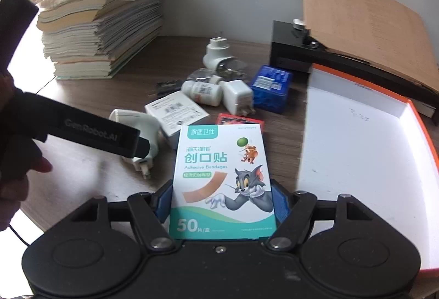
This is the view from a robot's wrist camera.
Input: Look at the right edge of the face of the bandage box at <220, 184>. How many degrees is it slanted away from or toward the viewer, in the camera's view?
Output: toward by 1 deg
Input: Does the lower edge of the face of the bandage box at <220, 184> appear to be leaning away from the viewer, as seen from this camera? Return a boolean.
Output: false
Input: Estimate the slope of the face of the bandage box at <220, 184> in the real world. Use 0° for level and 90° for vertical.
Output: 3 deg
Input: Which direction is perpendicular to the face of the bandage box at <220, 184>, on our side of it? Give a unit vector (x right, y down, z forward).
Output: [-0.03, -0.62, -0.78]
